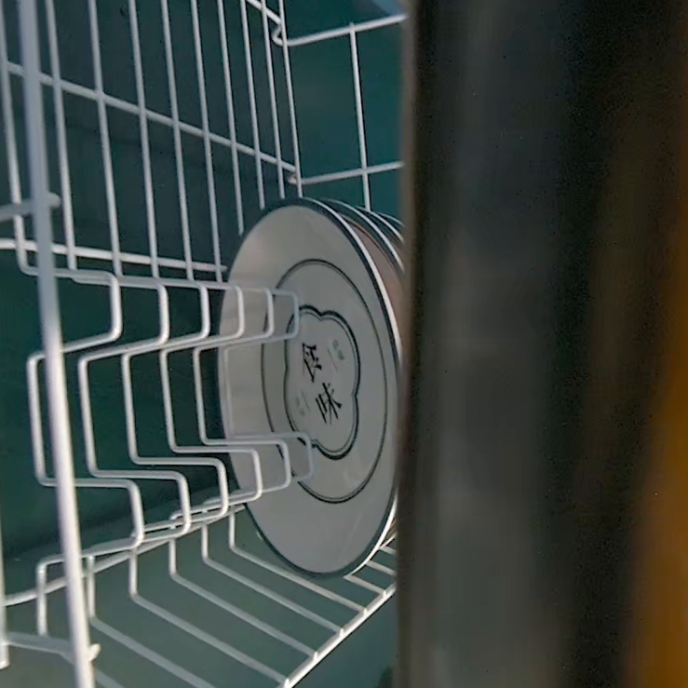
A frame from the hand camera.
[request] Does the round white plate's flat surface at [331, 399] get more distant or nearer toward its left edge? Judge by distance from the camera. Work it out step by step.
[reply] Normal (right, down, forward): [-0.82, 0.04, -0.57]
Result: More distant.
